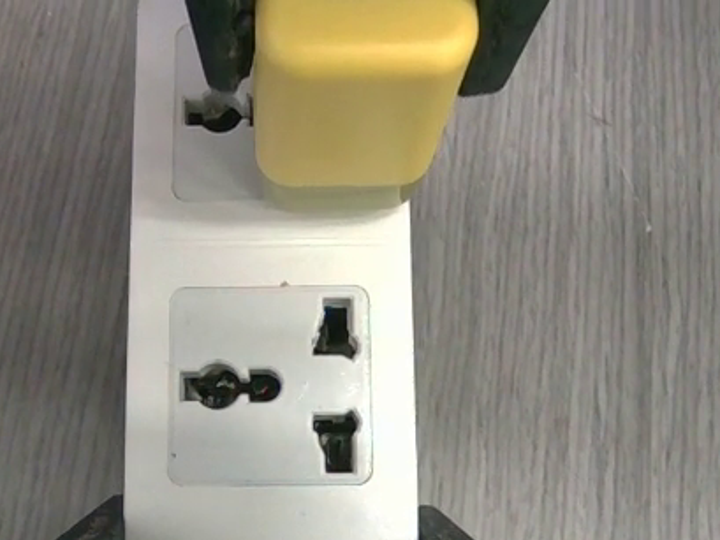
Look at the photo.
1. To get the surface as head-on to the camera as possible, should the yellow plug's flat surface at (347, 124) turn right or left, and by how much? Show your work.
Normal (right, down, forward): x=0.00, y=0.94, z=-0.35
Result: 0 degrees
